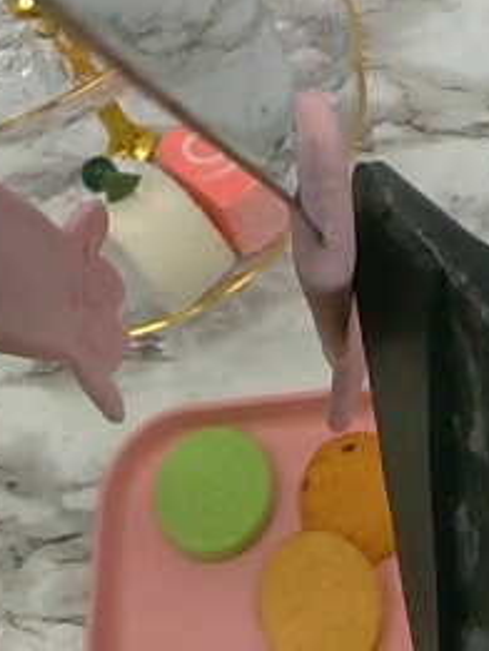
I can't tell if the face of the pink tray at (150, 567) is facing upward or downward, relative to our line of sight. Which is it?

up

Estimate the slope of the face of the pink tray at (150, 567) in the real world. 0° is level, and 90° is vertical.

2 degrees

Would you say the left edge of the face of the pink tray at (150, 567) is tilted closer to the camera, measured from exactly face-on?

no

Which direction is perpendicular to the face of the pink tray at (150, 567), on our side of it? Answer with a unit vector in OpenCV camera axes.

(-0.27, -0.42, -0.87)

